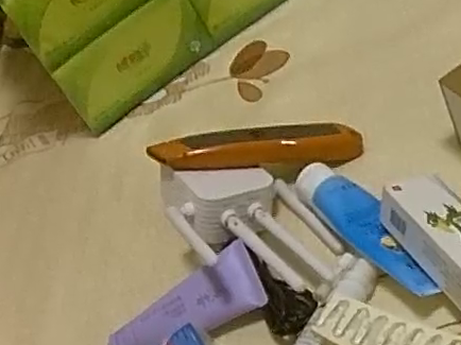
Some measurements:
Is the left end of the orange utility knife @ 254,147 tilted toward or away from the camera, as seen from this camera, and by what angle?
toward by 4 deg
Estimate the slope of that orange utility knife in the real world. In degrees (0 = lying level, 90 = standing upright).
24 deg
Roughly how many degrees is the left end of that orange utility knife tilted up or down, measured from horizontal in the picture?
down by 4 deg
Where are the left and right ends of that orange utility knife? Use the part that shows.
147,157 and 362,141
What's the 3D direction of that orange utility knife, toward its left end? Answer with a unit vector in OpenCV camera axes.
x=-1.00, y=0.07, z=-0.03
